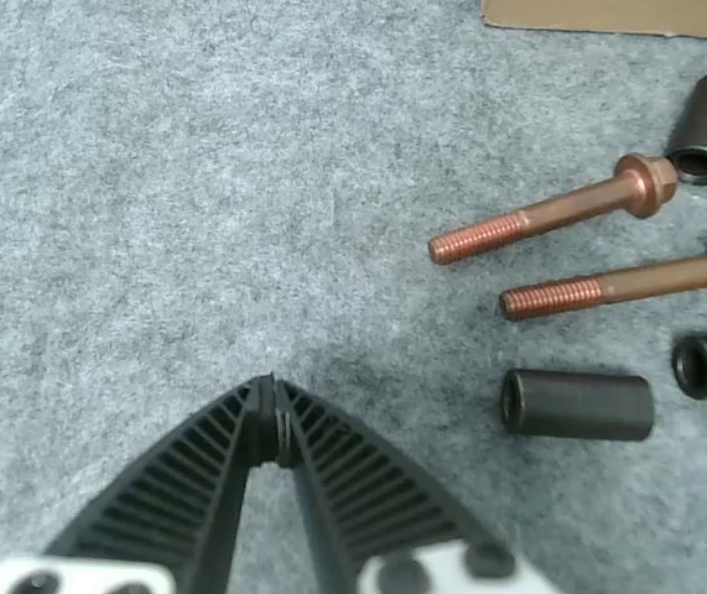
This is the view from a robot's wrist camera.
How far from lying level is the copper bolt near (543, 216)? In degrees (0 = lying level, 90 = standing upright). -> 7 deg
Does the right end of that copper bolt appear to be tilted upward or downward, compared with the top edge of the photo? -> Upward
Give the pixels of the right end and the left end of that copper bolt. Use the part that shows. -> (676, 172) and (430, 254)
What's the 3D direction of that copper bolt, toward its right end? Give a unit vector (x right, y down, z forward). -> x=0.95, y=-0.32, z=0.02
